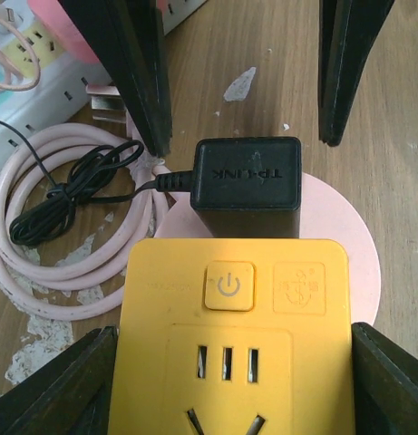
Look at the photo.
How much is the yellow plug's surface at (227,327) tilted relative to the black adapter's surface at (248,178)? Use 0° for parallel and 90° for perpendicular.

1°.

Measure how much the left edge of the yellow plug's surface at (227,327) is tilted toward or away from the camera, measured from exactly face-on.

Away by 8°.

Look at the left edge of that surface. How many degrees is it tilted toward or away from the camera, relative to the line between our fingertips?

Away by 7°.

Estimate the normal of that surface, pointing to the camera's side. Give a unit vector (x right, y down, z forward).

x=-0.19, y=-0.31, z=-0.93

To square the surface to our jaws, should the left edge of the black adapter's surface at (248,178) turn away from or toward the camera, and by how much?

Turn it toward the camera by 8°.

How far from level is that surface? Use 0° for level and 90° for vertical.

3°.

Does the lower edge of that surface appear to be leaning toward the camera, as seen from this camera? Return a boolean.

True

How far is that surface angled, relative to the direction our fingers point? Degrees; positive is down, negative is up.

-42

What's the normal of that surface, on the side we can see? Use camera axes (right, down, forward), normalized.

x=-0.20, y=-0.30, z=-0.93

